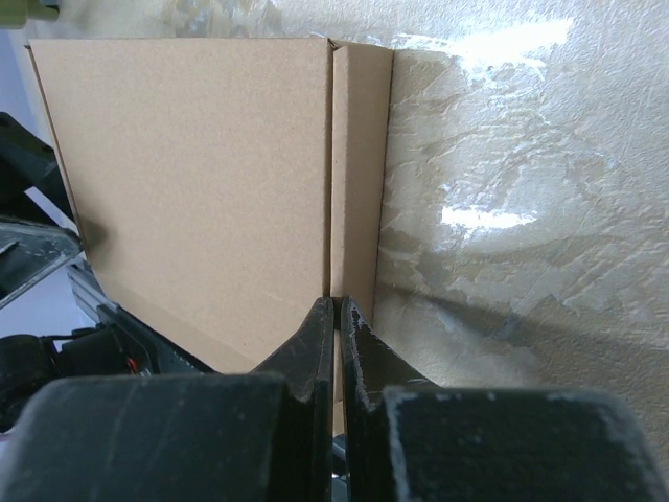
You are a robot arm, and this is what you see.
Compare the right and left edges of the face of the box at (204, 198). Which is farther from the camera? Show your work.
Normal (right, down, forward): [-0.60, 0.34, -0.73]
Result: left
